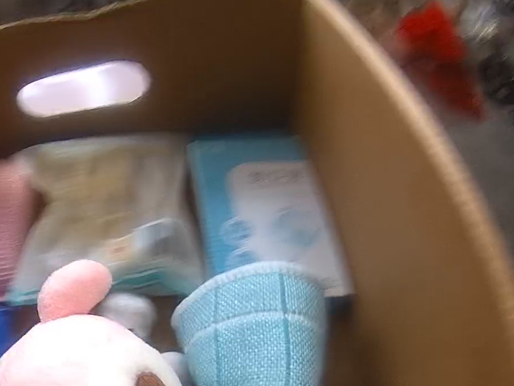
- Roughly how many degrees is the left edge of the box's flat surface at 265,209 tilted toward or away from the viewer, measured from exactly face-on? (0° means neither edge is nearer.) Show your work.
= Normal (right, down, forward): (0.14, -0.65, -0.74)
Result: Toward by 12°.
